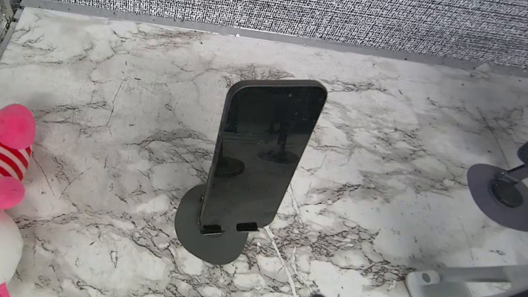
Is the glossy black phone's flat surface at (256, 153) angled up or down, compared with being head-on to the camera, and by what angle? 44° down.
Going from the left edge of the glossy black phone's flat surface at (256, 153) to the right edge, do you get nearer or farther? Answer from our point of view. Farther.
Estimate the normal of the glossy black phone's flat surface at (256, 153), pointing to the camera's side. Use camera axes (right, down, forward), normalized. x=0.35, y=0.65, z=-0.68
